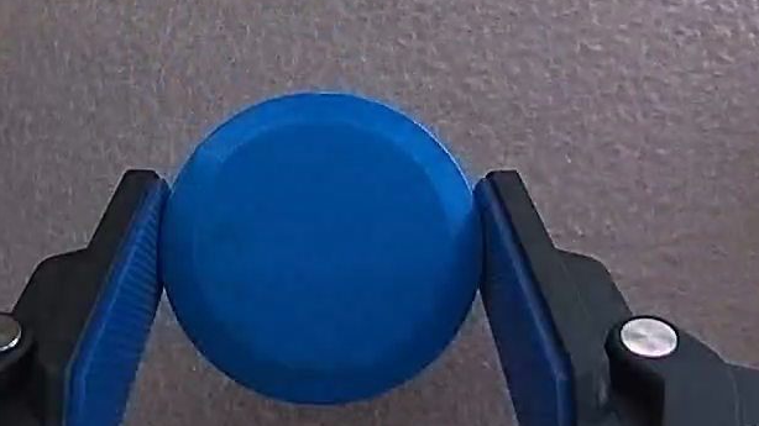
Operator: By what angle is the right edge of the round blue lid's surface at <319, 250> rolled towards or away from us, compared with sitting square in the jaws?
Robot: towards by 2 deg
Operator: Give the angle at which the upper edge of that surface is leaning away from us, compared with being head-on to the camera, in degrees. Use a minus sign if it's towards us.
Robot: 4
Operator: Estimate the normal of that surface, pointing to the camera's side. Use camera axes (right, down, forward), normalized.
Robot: (0.04, -0.12, -0.99)
